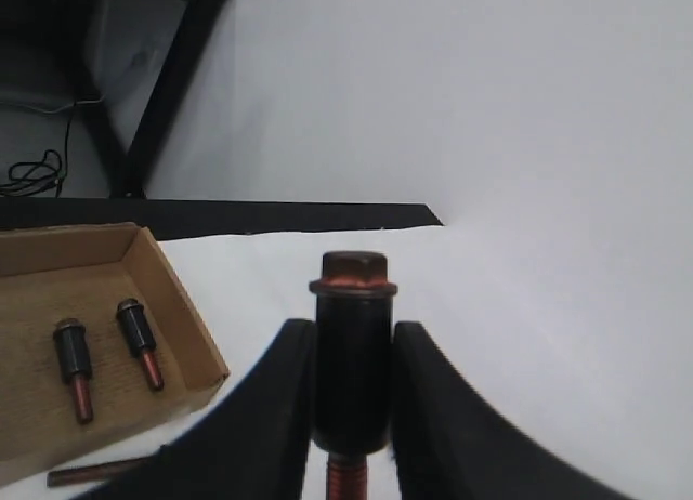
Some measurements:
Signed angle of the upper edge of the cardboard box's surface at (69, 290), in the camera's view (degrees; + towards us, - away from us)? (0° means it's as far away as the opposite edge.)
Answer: -39
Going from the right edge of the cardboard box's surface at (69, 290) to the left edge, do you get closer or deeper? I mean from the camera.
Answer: closer
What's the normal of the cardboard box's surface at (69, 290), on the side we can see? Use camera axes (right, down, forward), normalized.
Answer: (0.49, -0.67, -0.56)
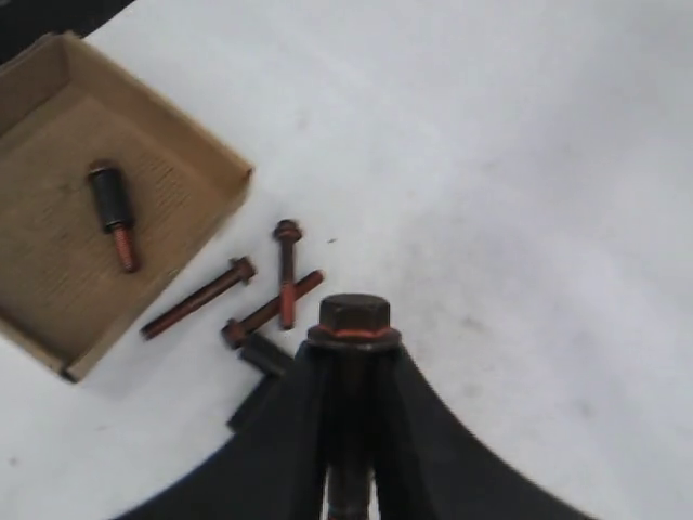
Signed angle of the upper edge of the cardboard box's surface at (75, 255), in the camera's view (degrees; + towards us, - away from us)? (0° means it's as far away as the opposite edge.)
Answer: -21
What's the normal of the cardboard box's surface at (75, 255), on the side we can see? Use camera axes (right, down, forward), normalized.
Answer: (0.23, -0.34, -0.91)
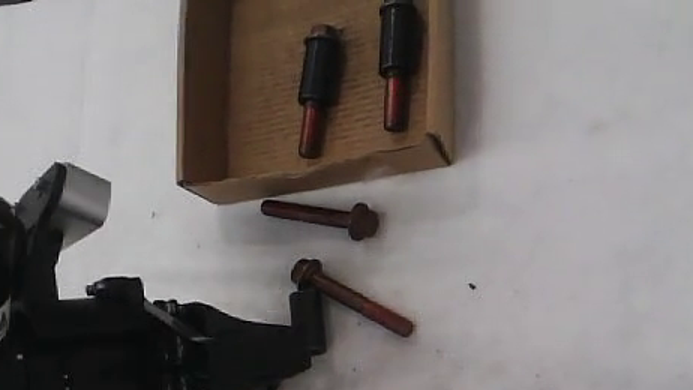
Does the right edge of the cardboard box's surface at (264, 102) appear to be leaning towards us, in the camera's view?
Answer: yep
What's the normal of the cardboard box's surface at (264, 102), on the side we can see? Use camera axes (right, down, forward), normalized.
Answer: (-0.40, -0.31, -0.87)
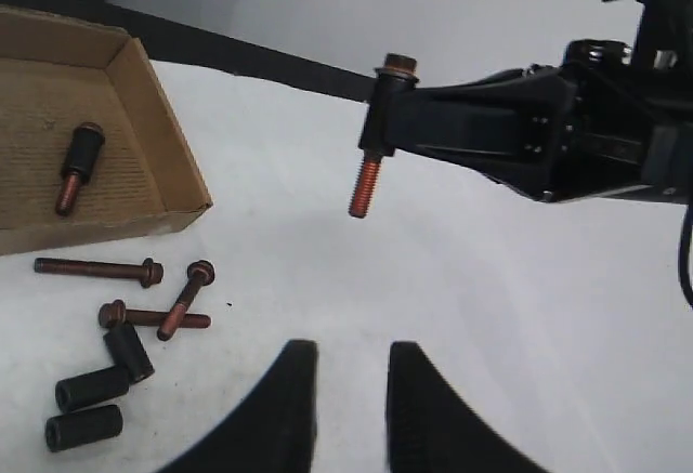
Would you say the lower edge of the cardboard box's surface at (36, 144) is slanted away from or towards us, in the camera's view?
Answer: towards
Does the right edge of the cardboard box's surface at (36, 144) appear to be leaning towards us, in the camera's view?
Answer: nope
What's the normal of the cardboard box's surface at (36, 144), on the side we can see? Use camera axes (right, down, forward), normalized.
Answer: (0.67, -0.47, -0.58)
